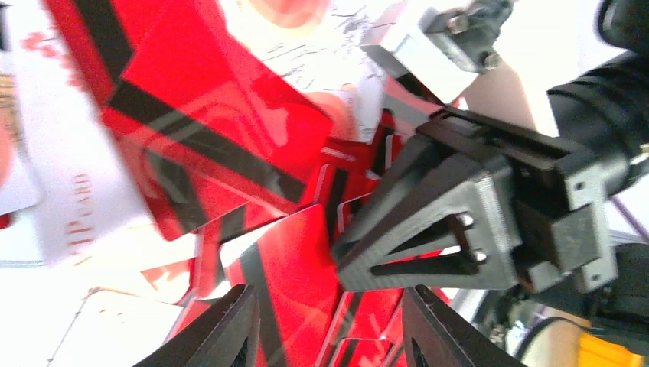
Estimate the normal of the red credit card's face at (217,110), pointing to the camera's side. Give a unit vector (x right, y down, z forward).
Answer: [0.64, 0.11, -0.77]
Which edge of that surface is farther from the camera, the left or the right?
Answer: the right edge
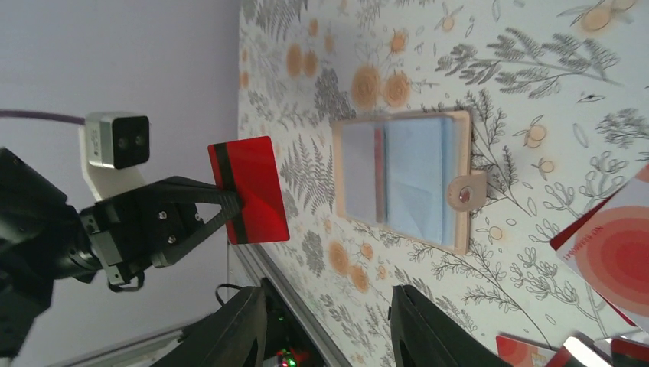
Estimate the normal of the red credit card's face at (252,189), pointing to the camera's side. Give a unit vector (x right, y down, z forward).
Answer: [-0.25, 0.21, -0.94]
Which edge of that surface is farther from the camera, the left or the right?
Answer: the left edge
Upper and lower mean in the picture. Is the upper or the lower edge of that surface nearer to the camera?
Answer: the upper edge
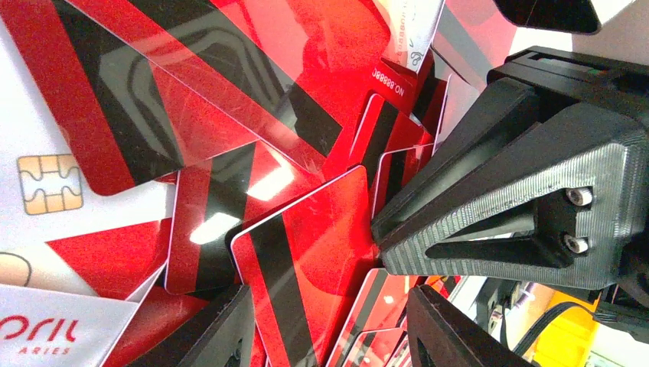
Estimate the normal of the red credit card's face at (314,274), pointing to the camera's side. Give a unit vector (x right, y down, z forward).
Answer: [0.68, 0.25, -0.69]
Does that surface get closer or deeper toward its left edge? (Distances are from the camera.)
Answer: closer
